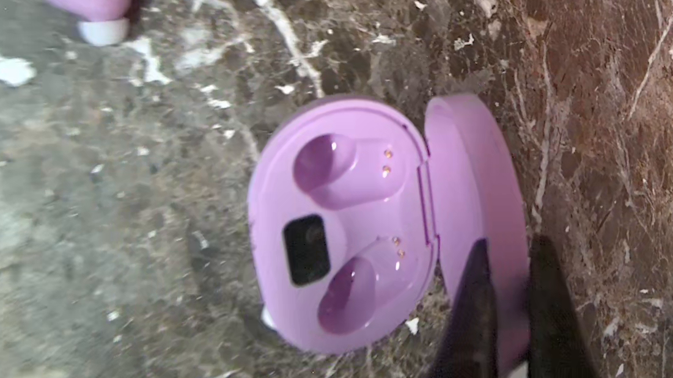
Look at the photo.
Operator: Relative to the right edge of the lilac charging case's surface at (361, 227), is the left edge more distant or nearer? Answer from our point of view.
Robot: Nearer.
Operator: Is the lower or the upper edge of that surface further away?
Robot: Lower.
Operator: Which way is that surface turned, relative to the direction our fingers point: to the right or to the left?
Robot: Right.
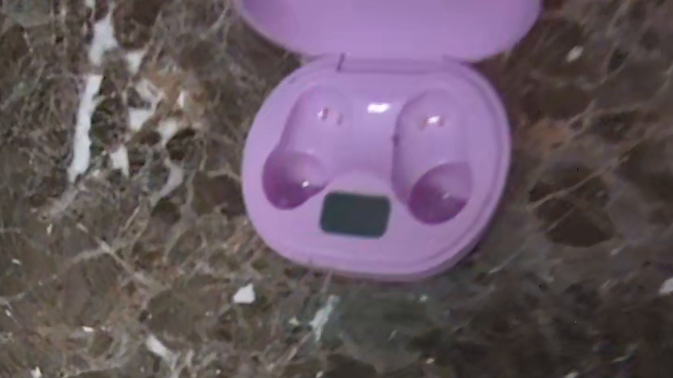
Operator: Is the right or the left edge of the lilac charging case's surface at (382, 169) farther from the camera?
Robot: Left.
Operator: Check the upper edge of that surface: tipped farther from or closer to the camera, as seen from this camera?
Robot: Farther.
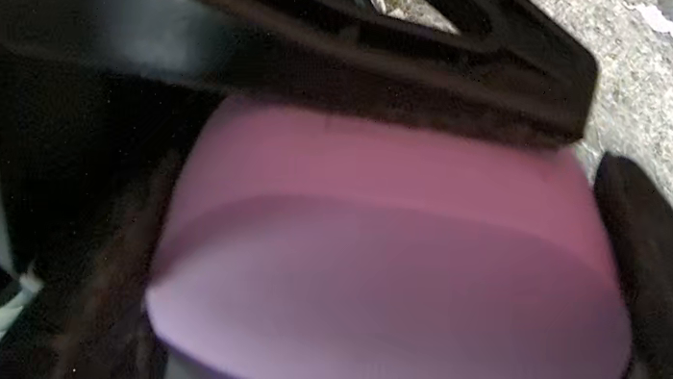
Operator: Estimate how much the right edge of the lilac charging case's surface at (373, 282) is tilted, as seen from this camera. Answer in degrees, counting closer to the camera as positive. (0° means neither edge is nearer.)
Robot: 4
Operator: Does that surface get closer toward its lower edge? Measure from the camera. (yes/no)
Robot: No.
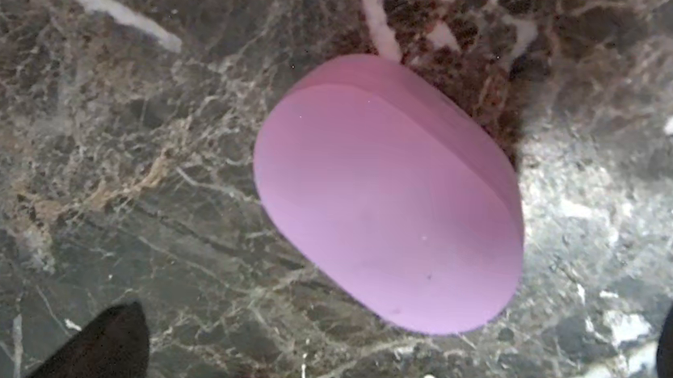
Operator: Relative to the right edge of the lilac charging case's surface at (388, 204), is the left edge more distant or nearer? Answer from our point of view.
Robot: More distant.
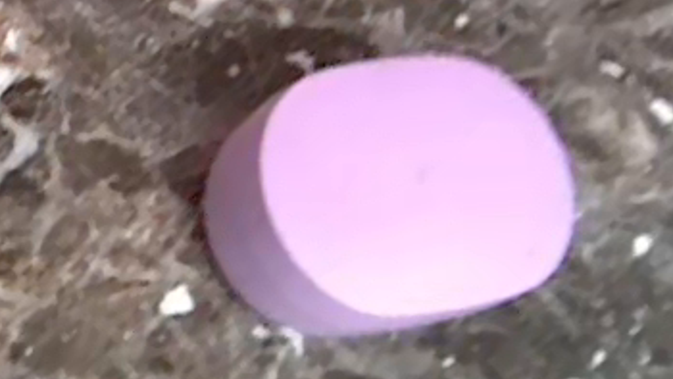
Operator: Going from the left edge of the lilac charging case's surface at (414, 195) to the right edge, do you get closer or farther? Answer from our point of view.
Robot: Farther.
